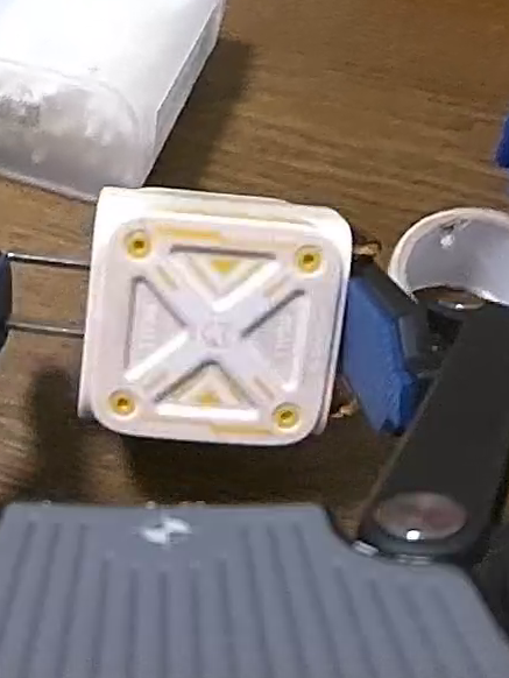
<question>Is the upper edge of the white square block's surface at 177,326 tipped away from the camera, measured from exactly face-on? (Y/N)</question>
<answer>N</answer>
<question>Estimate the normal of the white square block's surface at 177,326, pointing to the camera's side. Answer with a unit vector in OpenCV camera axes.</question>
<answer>x=0.06, y=0.32, z=-0.95</answer>
